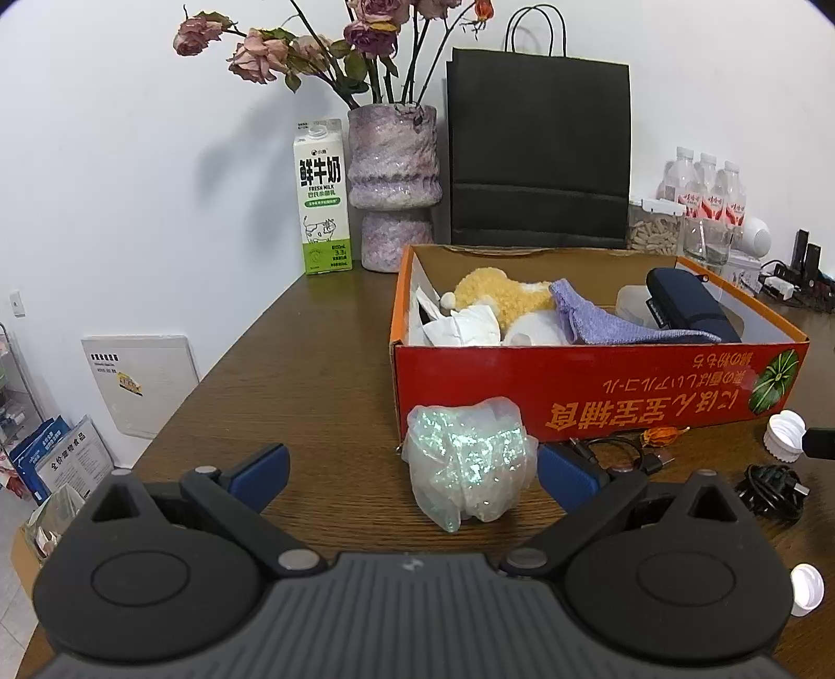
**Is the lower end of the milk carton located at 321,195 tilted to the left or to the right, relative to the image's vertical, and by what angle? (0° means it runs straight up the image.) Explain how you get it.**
Ends: lower 328,271; upper 317,120
Result: right by 4 degrees

